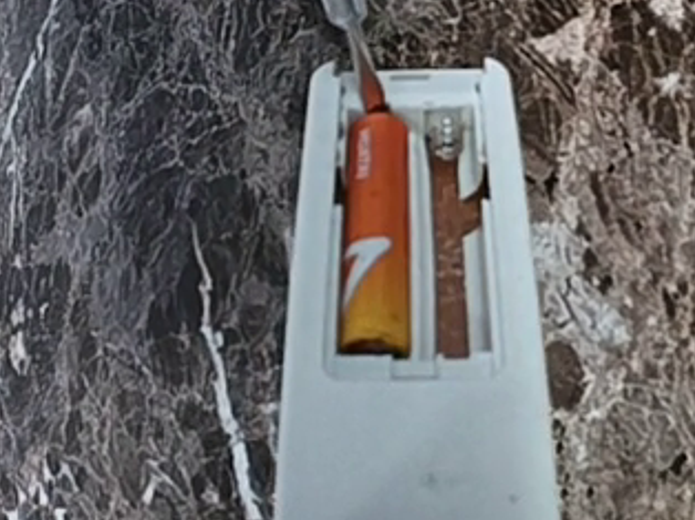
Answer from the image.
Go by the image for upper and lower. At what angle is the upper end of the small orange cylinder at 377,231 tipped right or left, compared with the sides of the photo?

2° right.

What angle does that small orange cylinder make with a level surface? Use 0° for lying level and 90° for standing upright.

24°.

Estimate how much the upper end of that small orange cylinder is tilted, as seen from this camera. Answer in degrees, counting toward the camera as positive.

-36

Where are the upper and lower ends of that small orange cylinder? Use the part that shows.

382,107 and 372,356

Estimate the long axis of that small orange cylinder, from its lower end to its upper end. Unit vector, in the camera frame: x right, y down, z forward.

(0.05, -0.84, 0.54)

